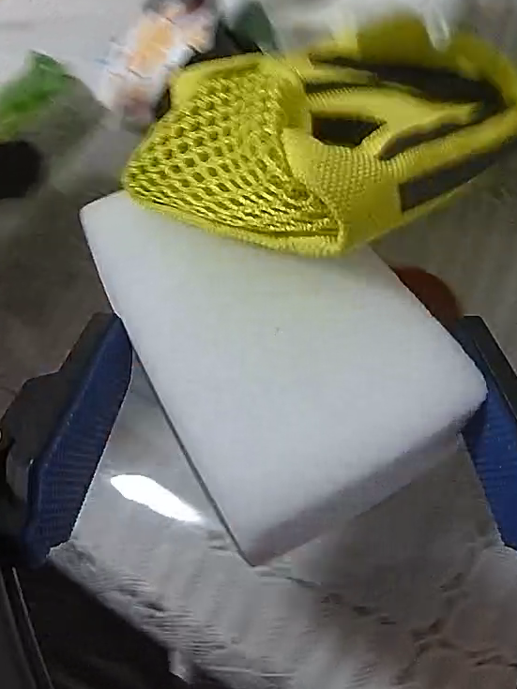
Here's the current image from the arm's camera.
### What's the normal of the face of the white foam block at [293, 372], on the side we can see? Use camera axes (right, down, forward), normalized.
(-0.18, -0.35, -0.92)

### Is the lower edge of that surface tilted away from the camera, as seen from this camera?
no

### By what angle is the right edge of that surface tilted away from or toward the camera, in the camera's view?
8 deg toward

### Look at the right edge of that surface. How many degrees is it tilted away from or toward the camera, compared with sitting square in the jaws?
8 deg toward

